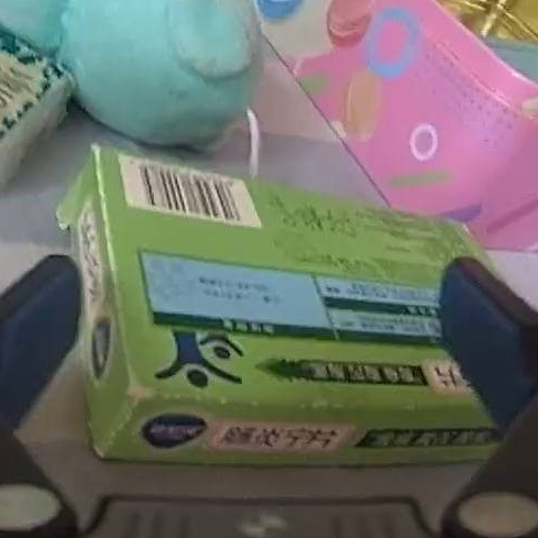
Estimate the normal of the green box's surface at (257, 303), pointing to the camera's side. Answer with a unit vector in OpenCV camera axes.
(0.43, -0.63, -0.65)

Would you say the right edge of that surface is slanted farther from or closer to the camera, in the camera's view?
Farther

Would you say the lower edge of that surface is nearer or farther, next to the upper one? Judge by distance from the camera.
Nearer

